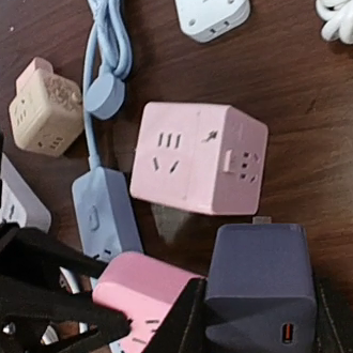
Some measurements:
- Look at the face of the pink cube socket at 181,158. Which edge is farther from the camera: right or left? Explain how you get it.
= Normal (right, down, forward): [-0.60, -0.10, -0.80]
Result: left
